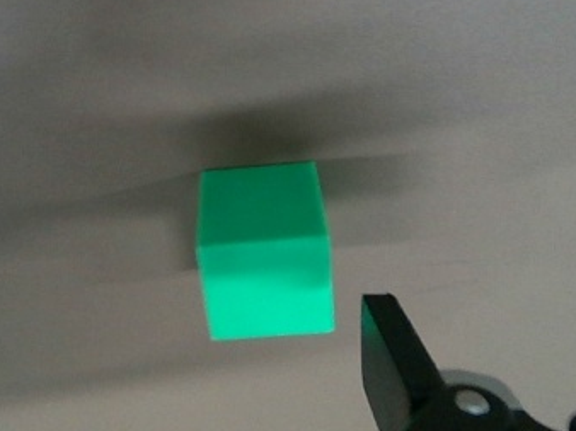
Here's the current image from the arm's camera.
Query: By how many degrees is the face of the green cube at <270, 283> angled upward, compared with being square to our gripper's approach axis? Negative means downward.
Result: -12
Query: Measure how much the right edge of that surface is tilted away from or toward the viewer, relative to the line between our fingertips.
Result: 3° toward.
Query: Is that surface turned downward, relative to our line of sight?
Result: Yes.
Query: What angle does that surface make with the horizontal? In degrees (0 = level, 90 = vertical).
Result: 8°.
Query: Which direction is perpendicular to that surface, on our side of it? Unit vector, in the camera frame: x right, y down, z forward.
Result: (0.07, 0.52, -0.85)
